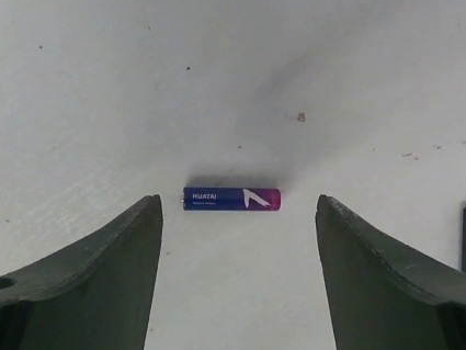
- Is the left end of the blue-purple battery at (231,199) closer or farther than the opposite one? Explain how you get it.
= Ends: left (182,198); right (280,200)
Axis, right to left (right, down, forward): (-0.99, -0.03, -0.15)
Result: Closer
